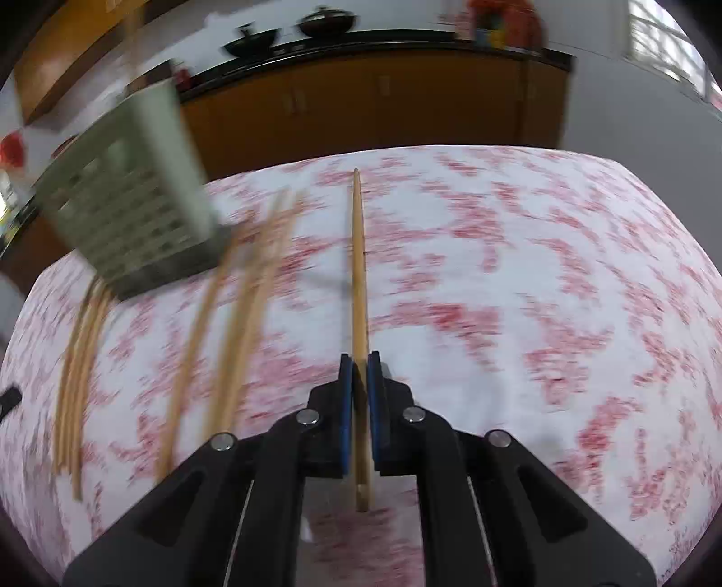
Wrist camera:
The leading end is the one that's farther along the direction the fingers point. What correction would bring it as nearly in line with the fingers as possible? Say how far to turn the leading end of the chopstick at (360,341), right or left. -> turn it right by 1 degree
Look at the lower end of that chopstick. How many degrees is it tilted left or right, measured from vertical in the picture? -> right by 1 degree
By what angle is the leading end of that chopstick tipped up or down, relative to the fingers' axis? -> up by 35 degrees
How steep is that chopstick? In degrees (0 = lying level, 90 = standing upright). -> 1 degree
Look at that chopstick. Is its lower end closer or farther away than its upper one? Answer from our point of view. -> closer
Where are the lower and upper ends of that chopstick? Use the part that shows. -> (364,511) and (356,169)
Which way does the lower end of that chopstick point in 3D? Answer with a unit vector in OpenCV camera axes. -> [0.02, 0.76, -0.65]
